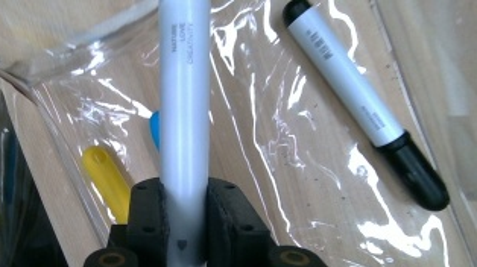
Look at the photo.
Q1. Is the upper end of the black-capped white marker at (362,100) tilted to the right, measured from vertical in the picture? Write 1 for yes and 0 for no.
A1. 0

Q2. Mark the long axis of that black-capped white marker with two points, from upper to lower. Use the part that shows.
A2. (288,3) and (443,208)

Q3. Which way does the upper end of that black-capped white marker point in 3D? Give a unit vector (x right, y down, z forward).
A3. (-0.60, -0.80, -0.05)

